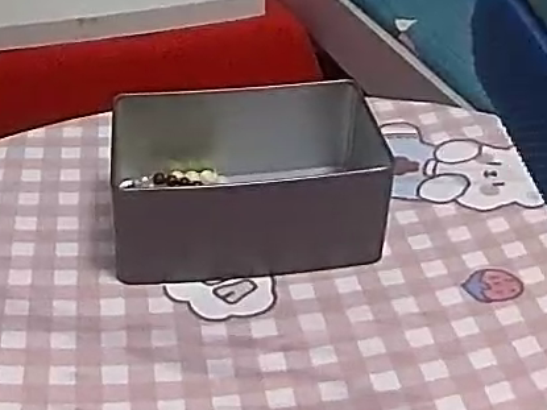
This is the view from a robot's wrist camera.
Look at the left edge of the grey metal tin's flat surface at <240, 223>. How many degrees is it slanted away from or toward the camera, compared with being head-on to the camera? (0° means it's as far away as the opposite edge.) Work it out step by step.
Normal (right, down, forward): [0.16, 0.62, -0.77]
Result: toward by 9 deg
